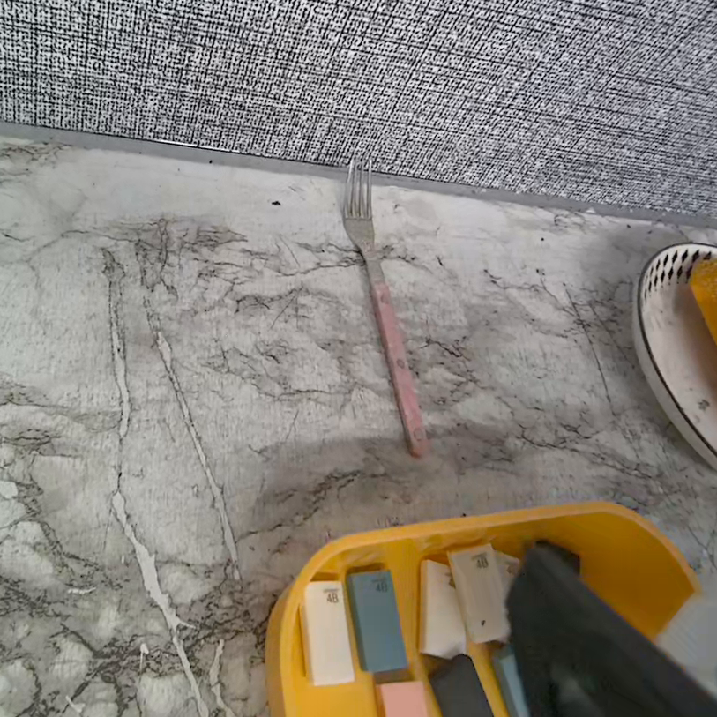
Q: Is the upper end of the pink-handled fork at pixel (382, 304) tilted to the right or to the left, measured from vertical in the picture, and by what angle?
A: To the left by 15°
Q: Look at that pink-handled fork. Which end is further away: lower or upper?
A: The upper end
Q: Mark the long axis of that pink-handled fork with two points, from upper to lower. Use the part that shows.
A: (345, 164) and (422, 456)
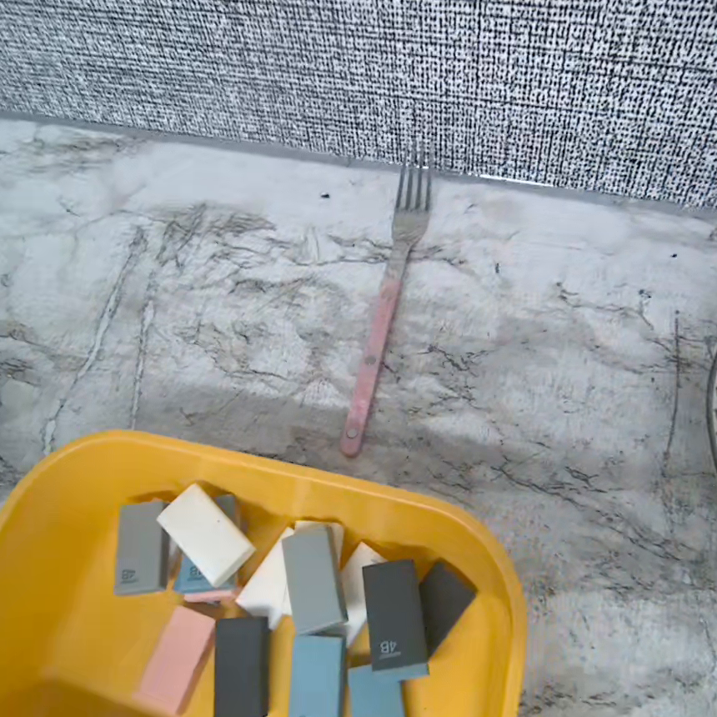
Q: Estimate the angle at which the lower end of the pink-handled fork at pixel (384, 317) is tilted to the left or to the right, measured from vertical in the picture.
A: To the left by 15°
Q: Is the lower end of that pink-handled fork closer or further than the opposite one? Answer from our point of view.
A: Closer
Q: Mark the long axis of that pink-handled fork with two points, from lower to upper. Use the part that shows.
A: (347, 456) and (425, 163)
